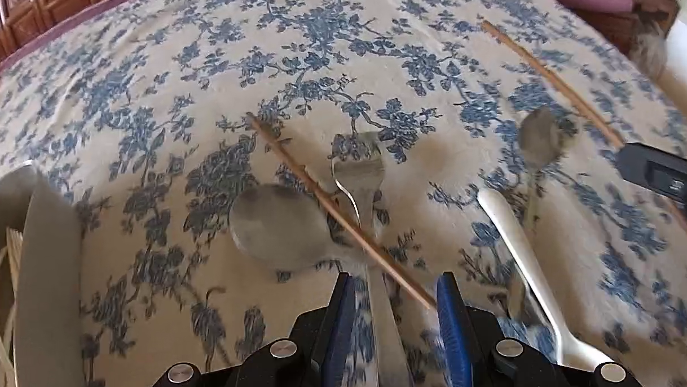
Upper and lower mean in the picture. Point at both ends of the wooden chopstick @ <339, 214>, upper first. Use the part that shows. <248, 115> and <433, 309>
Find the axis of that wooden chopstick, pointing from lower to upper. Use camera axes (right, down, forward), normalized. (-0.62, -0.62, 0.47)
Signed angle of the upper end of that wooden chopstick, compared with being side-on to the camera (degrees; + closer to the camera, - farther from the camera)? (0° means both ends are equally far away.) -31
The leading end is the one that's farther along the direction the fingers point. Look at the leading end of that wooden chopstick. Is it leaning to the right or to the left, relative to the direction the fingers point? left
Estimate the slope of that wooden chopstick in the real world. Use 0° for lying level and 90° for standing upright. 0°
